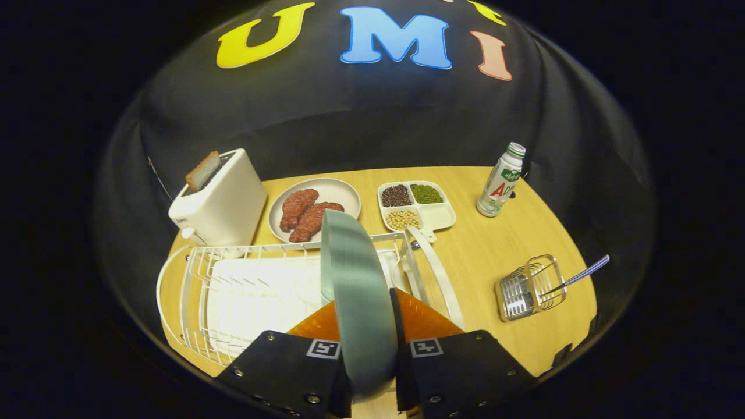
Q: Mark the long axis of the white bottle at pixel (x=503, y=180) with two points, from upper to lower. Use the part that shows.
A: (x=519, y=144) and (x=483, y=215)
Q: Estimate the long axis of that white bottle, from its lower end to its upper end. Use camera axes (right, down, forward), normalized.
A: x=0.04, y=-0.74, z=-0.67
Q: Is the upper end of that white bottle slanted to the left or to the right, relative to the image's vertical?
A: To the right.
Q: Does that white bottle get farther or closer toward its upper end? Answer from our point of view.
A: Closer.
